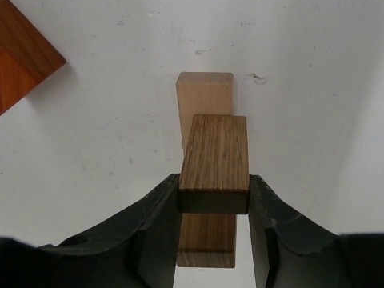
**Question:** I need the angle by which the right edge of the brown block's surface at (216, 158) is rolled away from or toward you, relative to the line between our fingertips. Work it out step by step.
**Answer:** Normal (right, down, forward): x=-0.05, y=-0.79, z=-0.61
Line between the fingertips: x=0.99, y=-0.01, z=-0.11
Result: Away by 2 deg.

